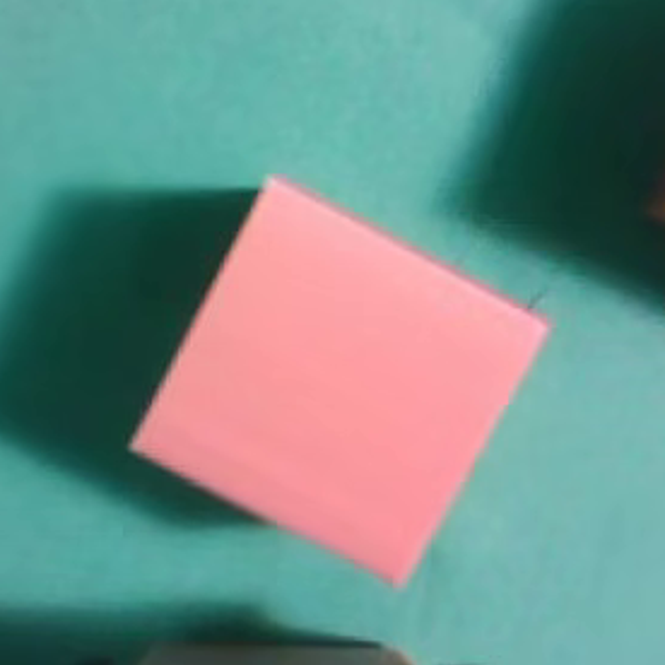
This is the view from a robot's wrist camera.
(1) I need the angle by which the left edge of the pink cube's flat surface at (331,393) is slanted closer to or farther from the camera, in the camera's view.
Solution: closer by 1 degree
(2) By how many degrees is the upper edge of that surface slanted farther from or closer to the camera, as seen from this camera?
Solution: closer by 7 degrees
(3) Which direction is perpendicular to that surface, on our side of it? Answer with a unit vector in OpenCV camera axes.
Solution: [0.02, 0.06, -1.00]
